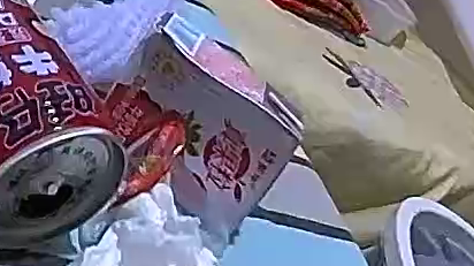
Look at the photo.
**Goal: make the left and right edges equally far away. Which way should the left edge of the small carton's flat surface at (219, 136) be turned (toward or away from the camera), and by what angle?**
turn it toward the camera by 6 degrees

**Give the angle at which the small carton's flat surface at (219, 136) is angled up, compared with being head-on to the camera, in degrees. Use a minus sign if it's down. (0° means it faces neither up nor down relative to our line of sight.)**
-17

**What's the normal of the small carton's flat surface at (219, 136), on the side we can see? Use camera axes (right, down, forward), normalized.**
x=-0.07, y=0.28, z=-0.96

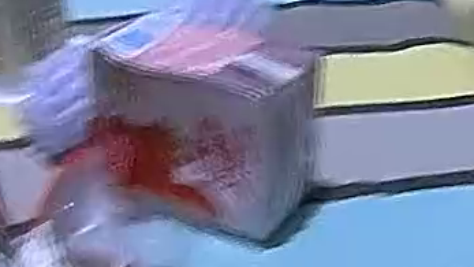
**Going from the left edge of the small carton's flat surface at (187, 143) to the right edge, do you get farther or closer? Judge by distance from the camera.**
closer

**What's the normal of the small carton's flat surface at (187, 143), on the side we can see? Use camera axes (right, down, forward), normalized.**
x=-0.53, y=0.35, z=-0.77

